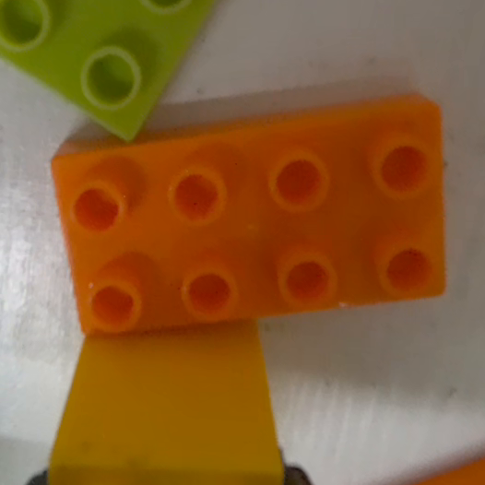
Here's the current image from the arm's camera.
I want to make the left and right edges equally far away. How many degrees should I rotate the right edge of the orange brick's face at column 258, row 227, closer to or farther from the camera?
turn it closer to the camera by 10°
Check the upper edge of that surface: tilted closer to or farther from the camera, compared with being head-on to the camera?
closer
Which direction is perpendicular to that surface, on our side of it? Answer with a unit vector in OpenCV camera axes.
x=0.13, y=0.33, z=-0.94
